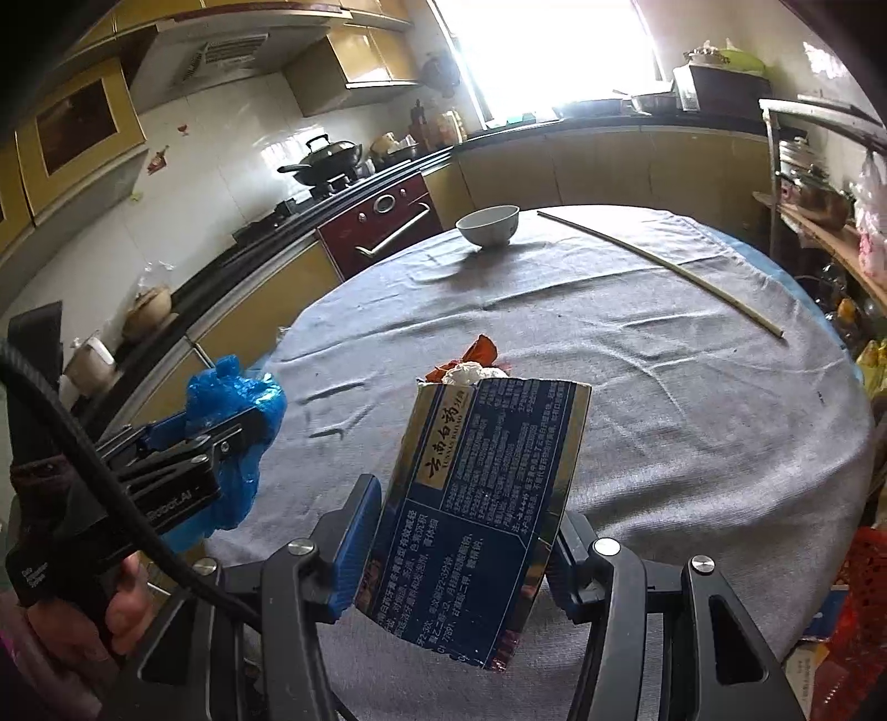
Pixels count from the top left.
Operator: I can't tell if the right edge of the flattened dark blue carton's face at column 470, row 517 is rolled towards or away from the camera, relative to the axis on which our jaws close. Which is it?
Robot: Towards.
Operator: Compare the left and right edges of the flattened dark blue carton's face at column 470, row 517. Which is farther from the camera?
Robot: Left.
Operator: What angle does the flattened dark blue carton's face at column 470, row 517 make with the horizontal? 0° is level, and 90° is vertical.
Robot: 24°.
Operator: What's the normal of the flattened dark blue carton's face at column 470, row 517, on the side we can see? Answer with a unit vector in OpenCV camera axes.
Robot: x=-0.40, y=-0.41, z=-0.82
